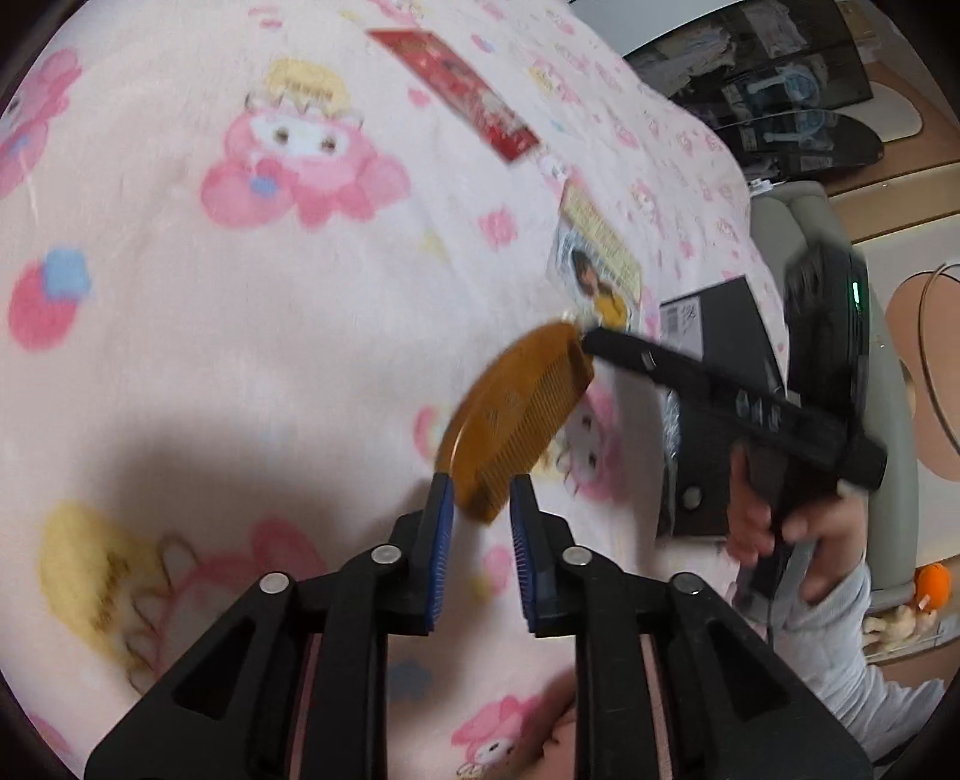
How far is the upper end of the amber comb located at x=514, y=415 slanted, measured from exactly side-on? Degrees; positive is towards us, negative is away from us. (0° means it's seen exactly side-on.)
-38
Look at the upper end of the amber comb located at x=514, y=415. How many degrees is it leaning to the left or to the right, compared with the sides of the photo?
36 degrees right
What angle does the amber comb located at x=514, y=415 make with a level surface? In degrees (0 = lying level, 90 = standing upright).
3 degrees
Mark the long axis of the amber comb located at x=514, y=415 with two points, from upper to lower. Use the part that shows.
x=576, y=327 and x=450, y=502
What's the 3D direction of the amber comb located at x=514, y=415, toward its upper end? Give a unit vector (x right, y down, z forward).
[0.54, -0.63, 0.56]
